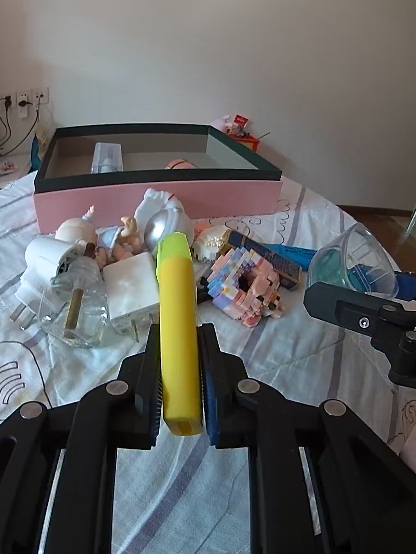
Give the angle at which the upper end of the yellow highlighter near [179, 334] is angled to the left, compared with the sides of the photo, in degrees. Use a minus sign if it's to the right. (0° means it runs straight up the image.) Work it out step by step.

Ends: upper [176, 232]; lower [183, 435]
Result: 2

